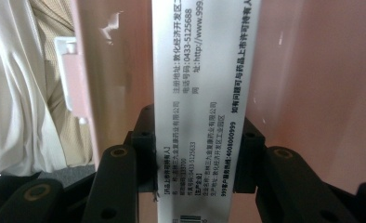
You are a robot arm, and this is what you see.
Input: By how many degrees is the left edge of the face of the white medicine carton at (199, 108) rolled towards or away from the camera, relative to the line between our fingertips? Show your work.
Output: Normal (right, down, forward): (0.05, 0.38, -0.93)
Line between the fingertips: (1.00, 0.01, 0.08)
Result: Away from the camera by 1 degree
